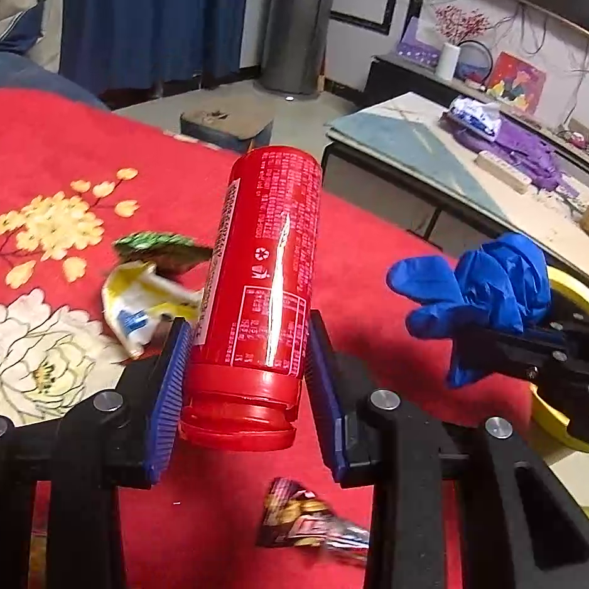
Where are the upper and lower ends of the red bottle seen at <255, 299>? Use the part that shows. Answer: <278, 145> and <230, 452>
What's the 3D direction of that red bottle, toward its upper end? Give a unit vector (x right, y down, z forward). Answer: x=0.10, y=-0.93, z=0.36
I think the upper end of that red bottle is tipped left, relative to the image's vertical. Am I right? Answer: No
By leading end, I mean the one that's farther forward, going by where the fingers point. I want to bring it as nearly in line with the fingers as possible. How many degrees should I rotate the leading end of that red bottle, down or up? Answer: Turn it down by 46 degrees
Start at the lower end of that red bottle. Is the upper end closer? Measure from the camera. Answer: No
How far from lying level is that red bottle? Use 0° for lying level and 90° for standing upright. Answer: 23 degrees
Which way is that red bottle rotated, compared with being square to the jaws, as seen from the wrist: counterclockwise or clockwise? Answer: Clockwise
